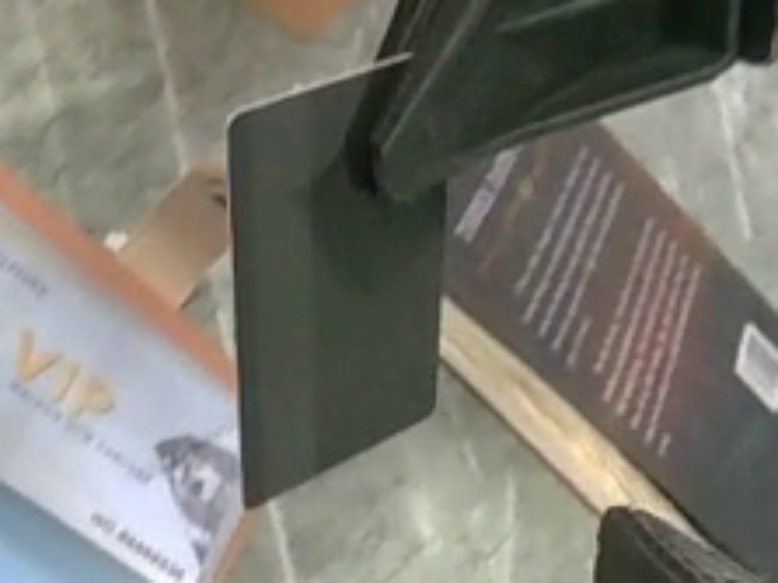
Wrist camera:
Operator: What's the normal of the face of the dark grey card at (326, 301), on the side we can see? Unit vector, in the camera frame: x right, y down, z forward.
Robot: (0.71, 0.32, -0.62)
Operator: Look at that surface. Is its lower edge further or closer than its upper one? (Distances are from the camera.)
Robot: Further.
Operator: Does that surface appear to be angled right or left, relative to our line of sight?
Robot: Right.
